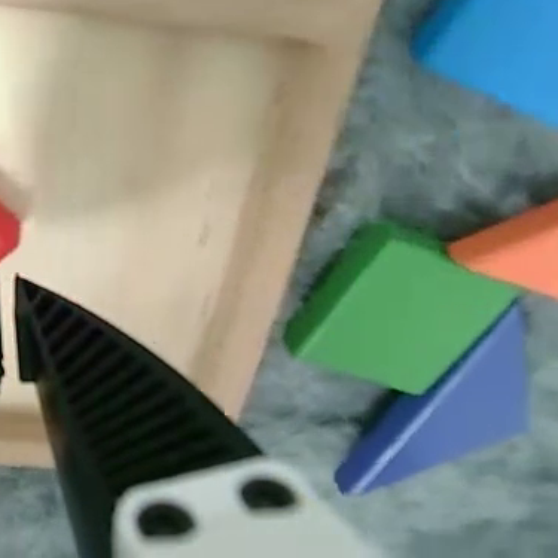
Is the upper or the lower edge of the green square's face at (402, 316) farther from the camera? The lower edge
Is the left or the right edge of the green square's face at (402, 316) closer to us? The left edge
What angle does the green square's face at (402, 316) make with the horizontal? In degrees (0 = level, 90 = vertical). 5 degrees
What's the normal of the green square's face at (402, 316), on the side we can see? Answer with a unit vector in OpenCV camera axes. (0.24, 0.63, -0.74)
